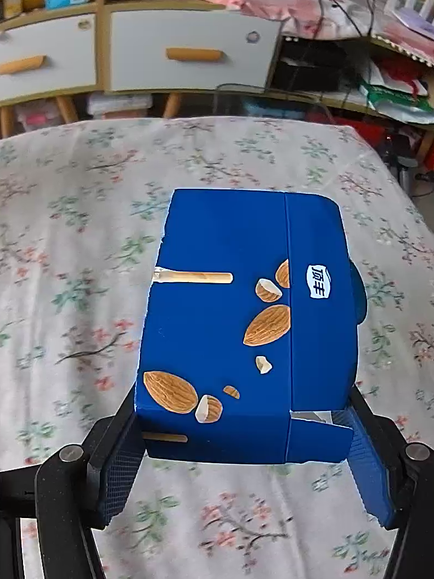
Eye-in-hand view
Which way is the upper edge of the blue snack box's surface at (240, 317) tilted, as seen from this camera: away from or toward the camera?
Away from the camera

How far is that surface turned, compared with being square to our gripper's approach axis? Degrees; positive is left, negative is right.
-1

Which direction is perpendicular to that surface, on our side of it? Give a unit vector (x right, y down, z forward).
[-0.05, -0.47, -0.88]

